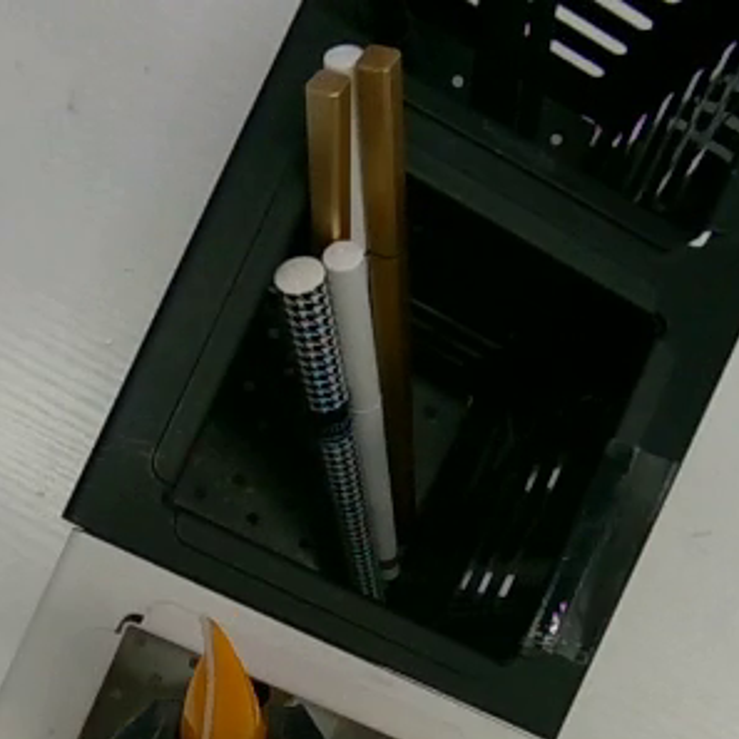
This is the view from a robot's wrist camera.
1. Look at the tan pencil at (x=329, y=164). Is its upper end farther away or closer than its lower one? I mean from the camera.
Closer
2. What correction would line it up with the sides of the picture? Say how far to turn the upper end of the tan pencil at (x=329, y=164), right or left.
Turn it 1 degree right
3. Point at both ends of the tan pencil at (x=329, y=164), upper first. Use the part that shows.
(x=328, y=70) and (x=331, y=252)
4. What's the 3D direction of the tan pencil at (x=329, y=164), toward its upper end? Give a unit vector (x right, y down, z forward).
(0.01, -0.73, -0.68)
